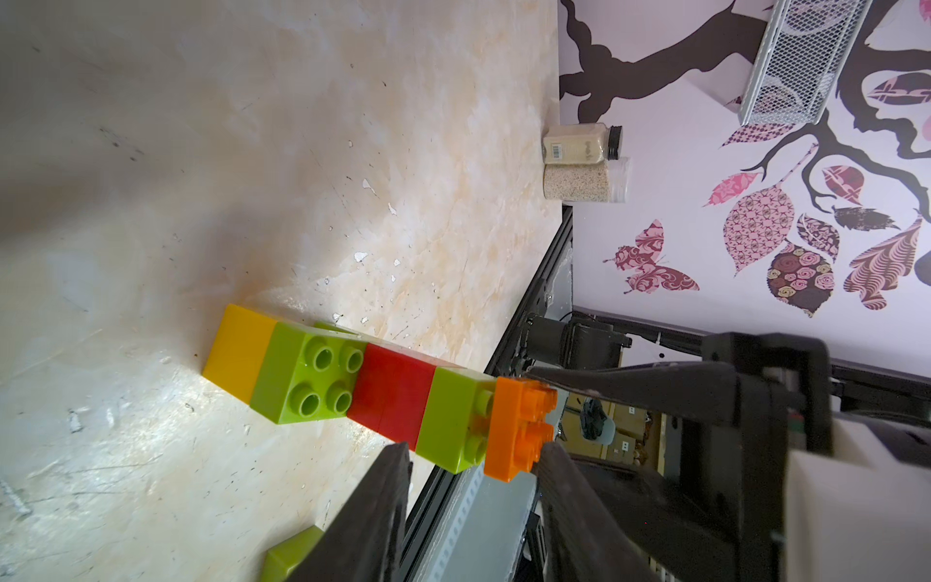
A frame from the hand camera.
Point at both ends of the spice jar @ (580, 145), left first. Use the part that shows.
(543, 146) and (621, 143)

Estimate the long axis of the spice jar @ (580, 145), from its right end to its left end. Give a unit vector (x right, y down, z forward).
[-0.85, -0.17, 0.49]

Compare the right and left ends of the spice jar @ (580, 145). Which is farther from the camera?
left

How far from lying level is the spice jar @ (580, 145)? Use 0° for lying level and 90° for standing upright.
89°

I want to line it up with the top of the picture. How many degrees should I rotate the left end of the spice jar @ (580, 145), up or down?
turn it 2° up

